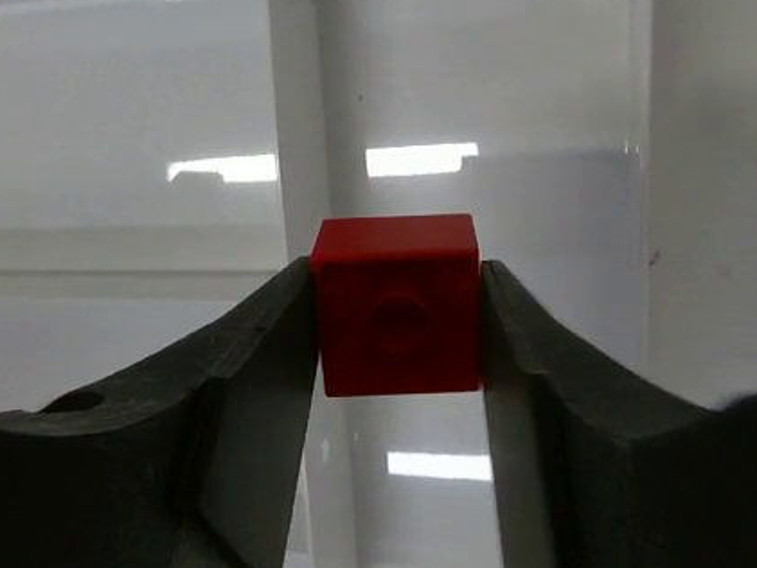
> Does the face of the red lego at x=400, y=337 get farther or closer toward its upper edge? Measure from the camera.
Closer.
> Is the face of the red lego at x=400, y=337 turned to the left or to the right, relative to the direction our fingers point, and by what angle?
To the right by 2°.
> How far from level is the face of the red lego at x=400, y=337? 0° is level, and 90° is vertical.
19°.
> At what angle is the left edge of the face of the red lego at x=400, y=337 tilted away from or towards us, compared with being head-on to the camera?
Away from us by 1°.
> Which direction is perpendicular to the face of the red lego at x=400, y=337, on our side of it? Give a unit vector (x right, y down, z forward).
x=-0.04, y=0.45, z=-0.89
